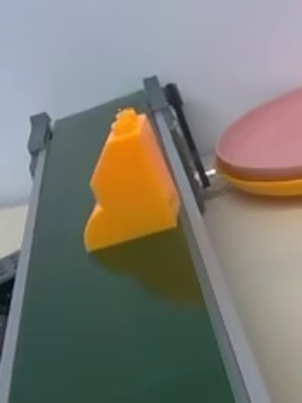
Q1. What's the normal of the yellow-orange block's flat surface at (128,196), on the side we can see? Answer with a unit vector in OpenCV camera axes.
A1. [-0.22, 0.32, -0.92]

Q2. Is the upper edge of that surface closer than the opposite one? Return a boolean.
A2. true

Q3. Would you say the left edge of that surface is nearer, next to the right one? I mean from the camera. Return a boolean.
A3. false

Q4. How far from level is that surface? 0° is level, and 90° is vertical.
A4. 85°

